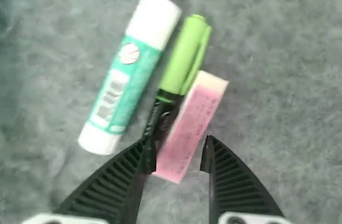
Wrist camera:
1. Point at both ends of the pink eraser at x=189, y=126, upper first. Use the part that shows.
x=214, y=75 and x=164, y=180
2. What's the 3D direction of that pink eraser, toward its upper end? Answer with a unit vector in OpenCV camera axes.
(0.41, -0.90, -0.17)
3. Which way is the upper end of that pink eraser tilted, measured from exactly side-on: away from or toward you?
Toward
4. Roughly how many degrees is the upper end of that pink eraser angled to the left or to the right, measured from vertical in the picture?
25° right
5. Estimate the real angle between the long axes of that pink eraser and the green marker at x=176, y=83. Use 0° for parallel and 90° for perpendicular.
3°
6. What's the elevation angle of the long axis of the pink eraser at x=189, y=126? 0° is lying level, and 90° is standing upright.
1°
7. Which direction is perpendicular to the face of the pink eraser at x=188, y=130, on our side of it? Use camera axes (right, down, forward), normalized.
(-0.04, 0.16, -0.99)
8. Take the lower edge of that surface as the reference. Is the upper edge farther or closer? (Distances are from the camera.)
Closer
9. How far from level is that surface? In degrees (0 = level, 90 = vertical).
1°
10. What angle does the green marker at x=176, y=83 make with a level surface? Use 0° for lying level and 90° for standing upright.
1°
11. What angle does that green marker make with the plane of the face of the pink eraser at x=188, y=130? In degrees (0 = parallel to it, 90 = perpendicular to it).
2°
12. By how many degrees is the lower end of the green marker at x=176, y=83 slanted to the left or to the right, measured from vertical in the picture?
23° left
